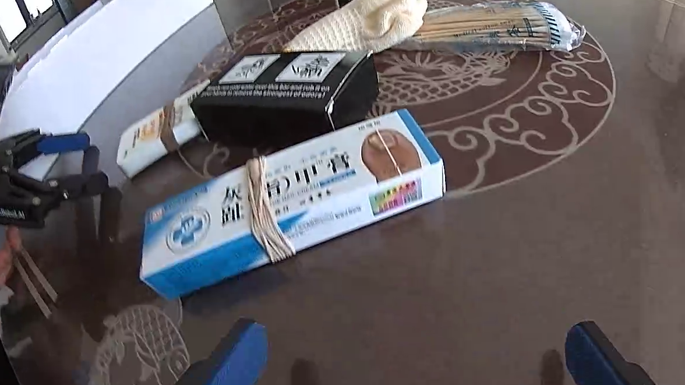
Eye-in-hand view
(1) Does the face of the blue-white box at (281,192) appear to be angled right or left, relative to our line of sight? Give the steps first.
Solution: Normal (right, down, forward): x=-0.21, y=-0.62, z=-0.75
Result: Left.
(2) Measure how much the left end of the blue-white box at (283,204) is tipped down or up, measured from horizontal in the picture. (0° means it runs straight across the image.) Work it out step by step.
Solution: Ends: left (135,270); right (437,146)
Result: Down by 22°.
